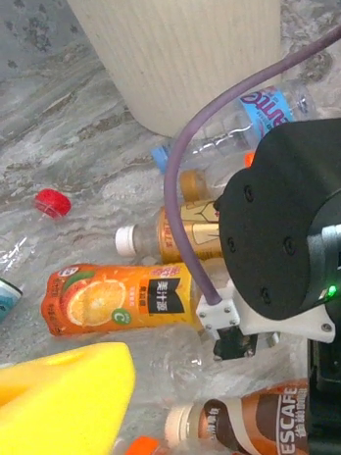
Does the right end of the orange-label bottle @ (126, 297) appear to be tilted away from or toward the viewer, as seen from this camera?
Toward

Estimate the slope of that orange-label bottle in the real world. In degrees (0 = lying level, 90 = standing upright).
3°

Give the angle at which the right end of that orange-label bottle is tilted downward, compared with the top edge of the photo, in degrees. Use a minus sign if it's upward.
-5

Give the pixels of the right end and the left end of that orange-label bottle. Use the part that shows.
(198, 290) and (41, 305)

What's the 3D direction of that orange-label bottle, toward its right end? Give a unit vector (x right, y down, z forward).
[0.94, -0.09, -0.34]

